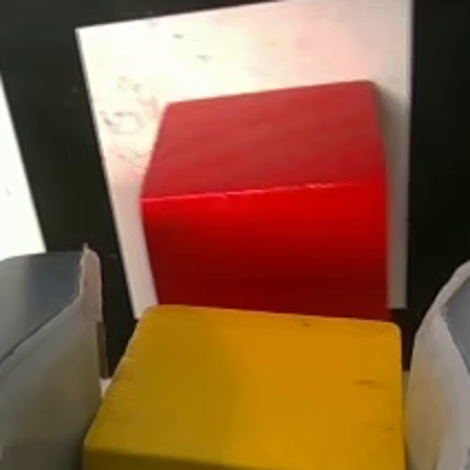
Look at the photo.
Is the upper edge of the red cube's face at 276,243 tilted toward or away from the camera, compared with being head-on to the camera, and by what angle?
31° toward.

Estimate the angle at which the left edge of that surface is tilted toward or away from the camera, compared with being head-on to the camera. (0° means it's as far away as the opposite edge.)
4° away.

